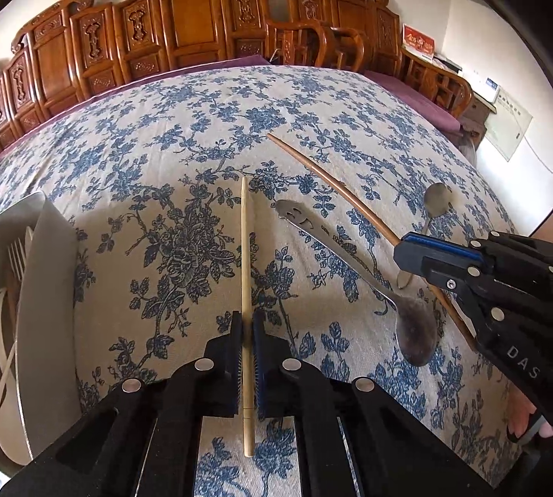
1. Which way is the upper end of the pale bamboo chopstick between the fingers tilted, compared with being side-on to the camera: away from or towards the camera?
away
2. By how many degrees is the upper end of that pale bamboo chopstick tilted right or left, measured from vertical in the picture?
1° left
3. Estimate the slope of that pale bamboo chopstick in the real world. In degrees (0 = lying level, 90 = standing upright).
3°
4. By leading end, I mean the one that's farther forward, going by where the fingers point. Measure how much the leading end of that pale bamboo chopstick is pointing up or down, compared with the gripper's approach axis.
42° up
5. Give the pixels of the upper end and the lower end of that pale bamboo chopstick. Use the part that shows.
(244, 176) and (250, 457)
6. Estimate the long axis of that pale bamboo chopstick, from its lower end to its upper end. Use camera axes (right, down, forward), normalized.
(-0.09, -0.82, 0.57)
